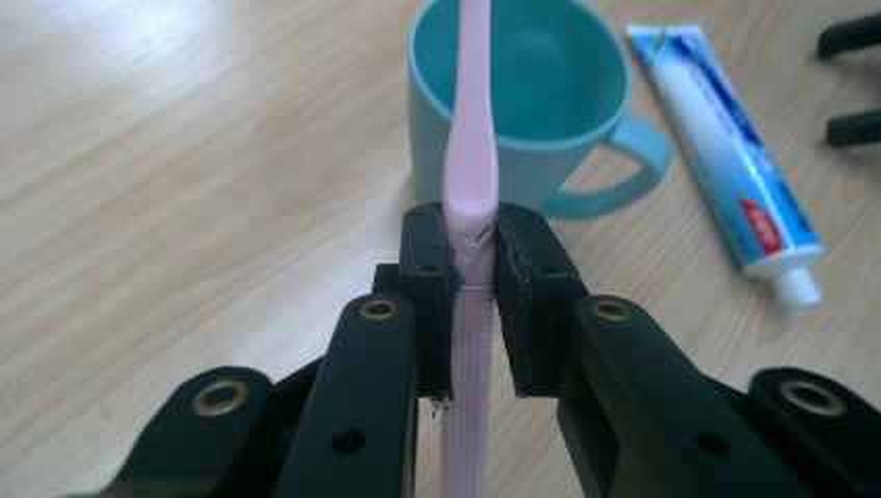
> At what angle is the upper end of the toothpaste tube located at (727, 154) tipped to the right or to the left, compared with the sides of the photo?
26° left
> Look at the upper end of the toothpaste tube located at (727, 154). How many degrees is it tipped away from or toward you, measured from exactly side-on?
28° away
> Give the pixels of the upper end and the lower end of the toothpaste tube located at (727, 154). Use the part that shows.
(656, 7) and (801, 308)
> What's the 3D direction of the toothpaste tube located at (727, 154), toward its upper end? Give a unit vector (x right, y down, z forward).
[-0.13, -0.90, 0.41]
